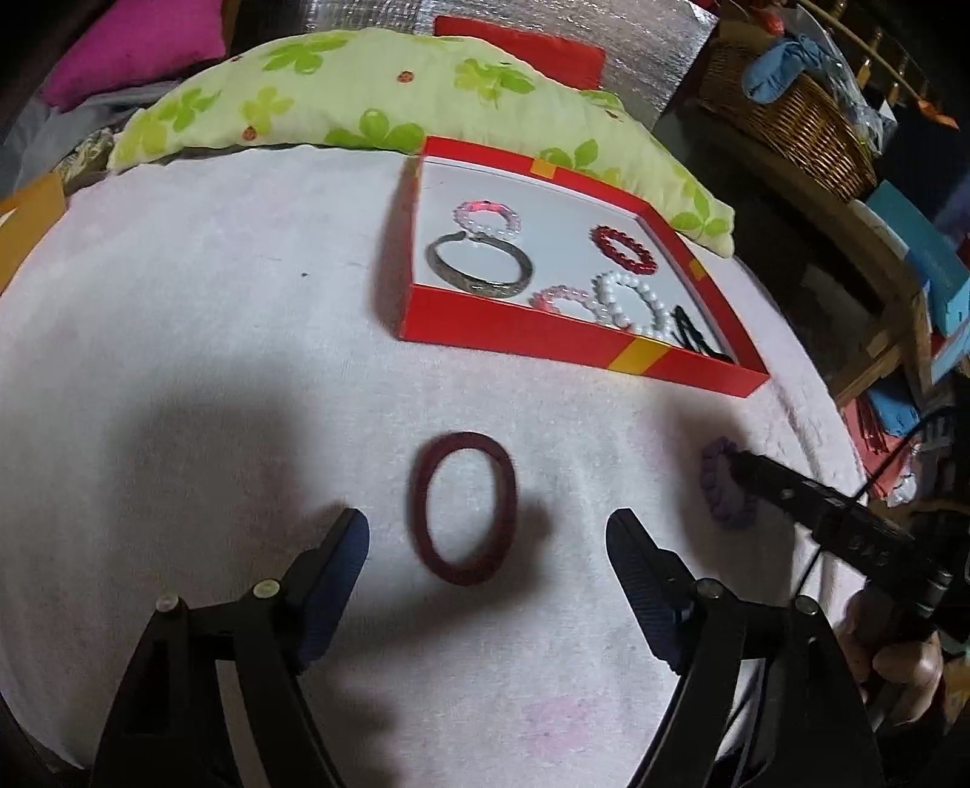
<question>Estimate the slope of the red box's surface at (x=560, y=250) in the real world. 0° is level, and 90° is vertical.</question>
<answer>1°.</answer>
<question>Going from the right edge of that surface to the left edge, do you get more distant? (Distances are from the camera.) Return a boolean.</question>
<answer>False</answer>
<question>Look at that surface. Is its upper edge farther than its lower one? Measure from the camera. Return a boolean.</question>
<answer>True</answer>
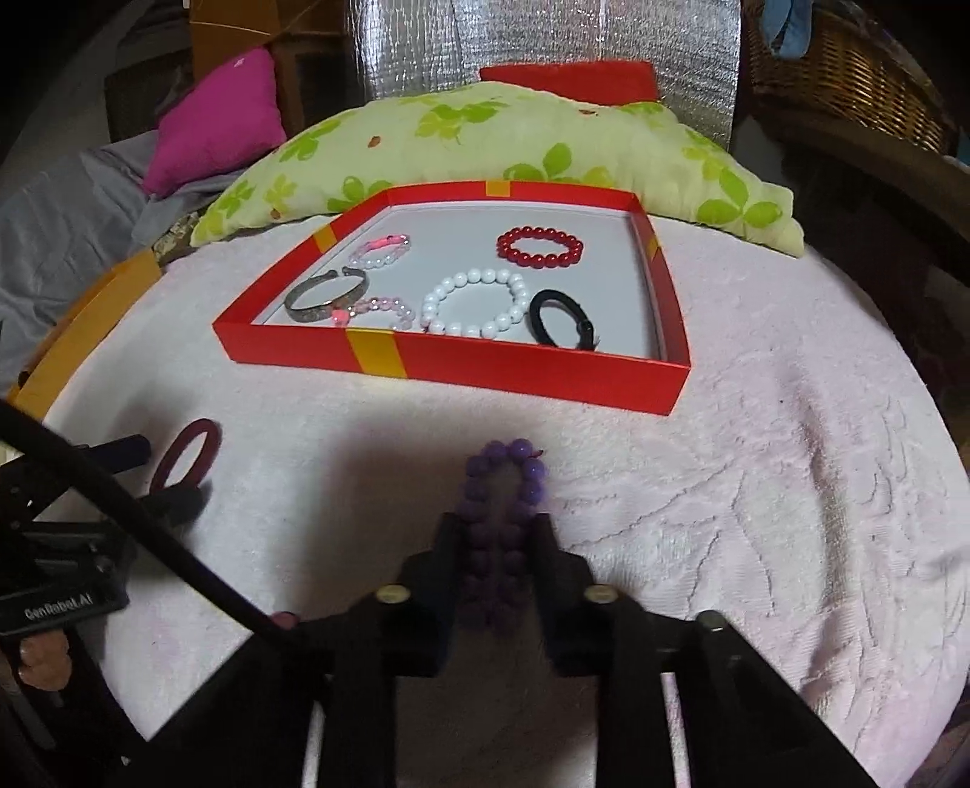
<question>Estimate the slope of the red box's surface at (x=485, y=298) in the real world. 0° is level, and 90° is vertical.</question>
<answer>1°.</answer>
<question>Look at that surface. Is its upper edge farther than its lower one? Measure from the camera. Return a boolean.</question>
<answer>True</answer>
